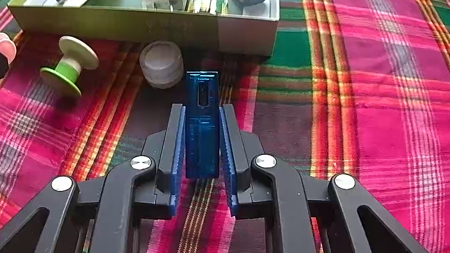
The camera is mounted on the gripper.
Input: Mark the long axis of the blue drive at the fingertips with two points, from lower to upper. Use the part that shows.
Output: column 200, row 179 and column 205, row 71
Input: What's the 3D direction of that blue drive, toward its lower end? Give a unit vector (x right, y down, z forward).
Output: [-0.05, 0.97, 0.23]
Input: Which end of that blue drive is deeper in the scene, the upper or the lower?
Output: Lower.
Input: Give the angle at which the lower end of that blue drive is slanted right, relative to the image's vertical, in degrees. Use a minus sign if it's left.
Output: -3
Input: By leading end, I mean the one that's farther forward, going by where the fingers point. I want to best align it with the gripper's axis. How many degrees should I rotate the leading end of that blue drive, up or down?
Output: Turn it 71 degrees down.
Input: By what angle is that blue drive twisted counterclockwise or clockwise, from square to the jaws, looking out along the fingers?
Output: 2 degrees clockwise.
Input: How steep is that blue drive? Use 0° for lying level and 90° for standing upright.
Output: 38 degrees.
